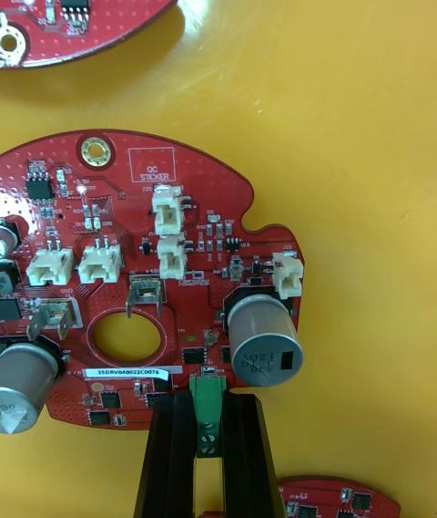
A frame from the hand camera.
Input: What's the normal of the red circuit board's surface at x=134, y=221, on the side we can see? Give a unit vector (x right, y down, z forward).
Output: x=0.05, y=0.44, z=-0.90
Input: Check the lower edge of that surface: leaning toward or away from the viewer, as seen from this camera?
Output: Away from the viewer
